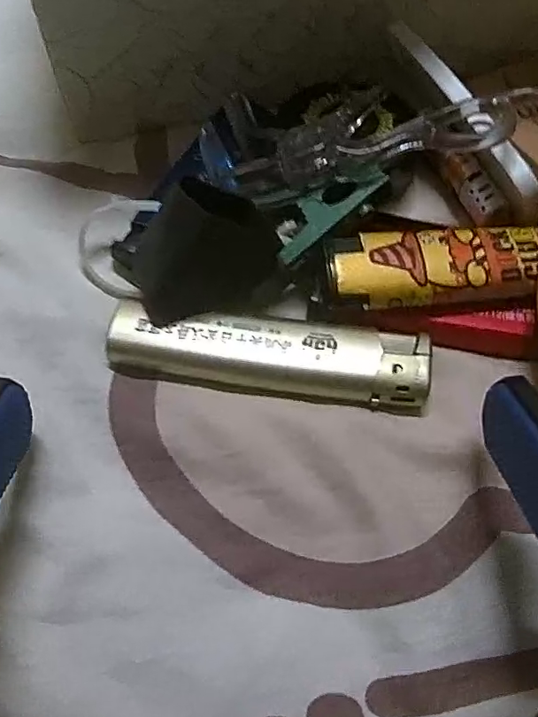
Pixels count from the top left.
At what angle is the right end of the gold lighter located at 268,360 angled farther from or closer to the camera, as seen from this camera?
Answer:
closer by 3°
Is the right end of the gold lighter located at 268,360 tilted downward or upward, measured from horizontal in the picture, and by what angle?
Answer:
down by 6°
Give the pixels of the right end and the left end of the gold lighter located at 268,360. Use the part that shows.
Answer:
430,372 and 106,341
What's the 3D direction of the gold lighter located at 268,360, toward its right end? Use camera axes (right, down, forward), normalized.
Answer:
[0.99, 0.10, -0.05]
